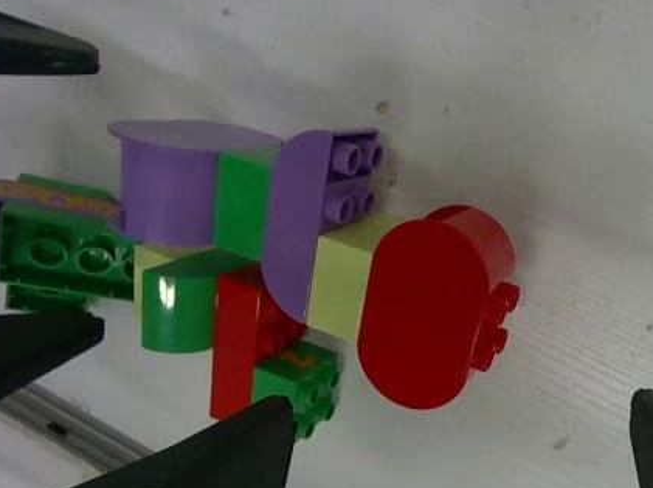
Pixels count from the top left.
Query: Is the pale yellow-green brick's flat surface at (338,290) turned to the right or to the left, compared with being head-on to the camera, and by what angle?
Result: left by 31°
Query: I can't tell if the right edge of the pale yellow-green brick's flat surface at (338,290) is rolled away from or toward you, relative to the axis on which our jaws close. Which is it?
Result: toward
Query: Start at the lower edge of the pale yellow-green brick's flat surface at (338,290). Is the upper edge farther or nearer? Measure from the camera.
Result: nearer
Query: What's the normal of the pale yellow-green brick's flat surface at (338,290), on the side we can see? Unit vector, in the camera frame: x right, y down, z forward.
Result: [-0.51, 0.20, -0.84]
